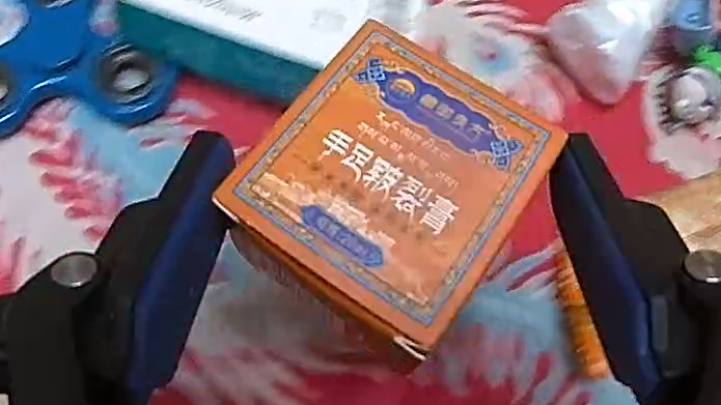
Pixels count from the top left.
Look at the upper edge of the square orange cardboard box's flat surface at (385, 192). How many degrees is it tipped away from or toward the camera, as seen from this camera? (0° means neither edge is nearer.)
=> 21° away from the camera
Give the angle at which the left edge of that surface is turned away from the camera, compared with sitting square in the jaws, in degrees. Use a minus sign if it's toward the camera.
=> -6
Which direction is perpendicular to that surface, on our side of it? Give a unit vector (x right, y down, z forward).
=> (0.06, -0.34, -0.94)
